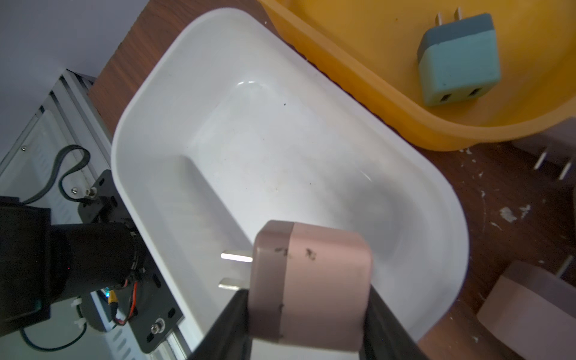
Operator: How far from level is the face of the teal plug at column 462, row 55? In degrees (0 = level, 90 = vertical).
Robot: 10°
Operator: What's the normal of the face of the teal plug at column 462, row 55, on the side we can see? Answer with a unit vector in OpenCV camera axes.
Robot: [-0.33, -0.02, -0.94]
